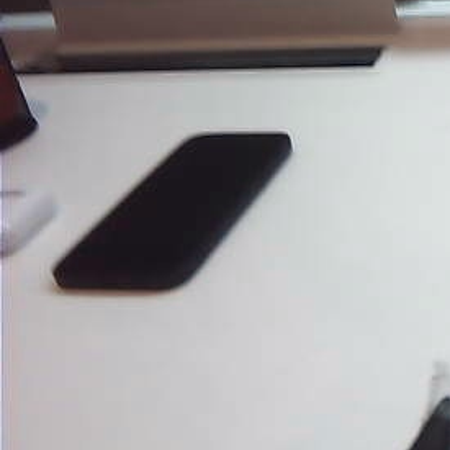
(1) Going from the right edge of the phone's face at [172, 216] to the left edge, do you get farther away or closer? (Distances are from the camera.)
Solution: Farther away.
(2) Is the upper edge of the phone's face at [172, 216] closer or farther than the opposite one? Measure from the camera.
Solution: Farther.
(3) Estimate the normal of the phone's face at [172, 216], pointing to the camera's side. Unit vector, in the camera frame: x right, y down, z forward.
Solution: [-0.26, -0.83, -0.49]
